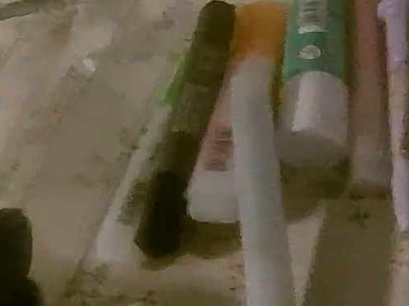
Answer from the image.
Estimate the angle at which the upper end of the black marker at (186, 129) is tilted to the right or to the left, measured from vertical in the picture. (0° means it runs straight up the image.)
right by 16°
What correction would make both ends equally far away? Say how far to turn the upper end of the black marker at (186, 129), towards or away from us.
turn it towards us by 32°
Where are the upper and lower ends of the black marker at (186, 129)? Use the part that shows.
(223, 2) and (149, 256)
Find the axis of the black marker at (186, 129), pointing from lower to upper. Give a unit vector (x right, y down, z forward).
x=0.23, y=-0.85, z=0.48
